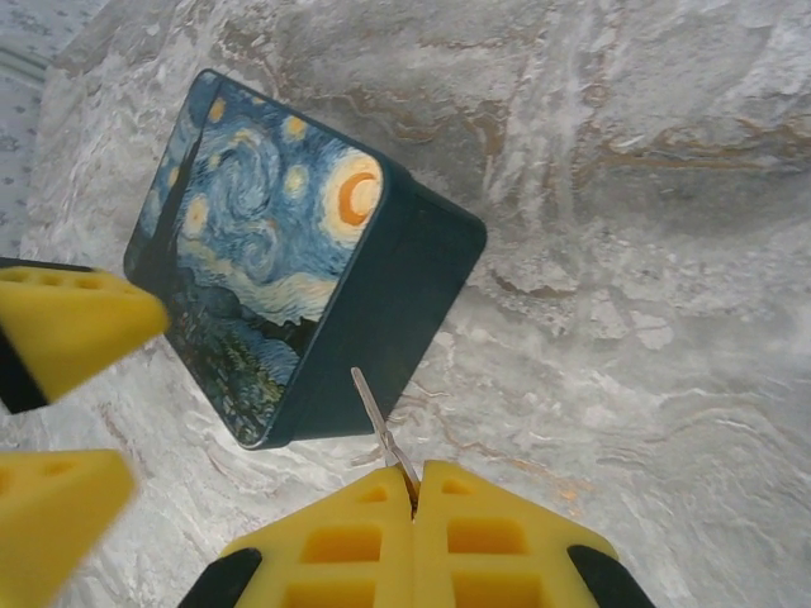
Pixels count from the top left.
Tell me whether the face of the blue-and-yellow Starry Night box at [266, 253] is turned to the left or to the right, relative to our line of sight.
to the left
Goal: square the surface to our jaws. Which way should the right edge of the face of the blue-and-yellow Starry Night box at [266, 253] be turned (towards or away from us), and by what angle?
turn it 37° away from us
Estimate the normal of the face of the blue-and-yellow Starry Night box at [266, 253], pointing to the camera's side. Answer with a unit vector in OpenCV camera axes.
x=-0.60, y=-0.13, z=-0.79
